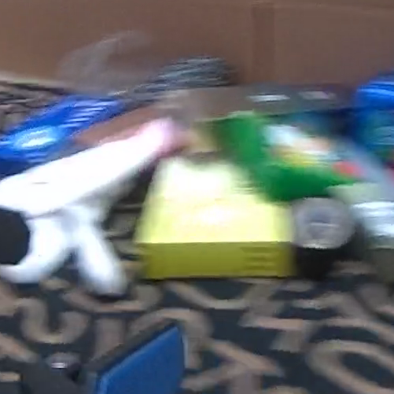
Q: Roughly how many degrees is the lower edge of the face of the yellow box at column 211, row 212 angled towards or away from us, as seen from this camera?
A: 58° towards us
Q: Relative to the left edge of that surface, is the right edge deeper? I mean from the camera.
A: Nope
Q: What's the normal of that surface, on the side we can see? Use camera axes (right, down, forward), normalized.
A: (-0.10, -0.86, -0.50)
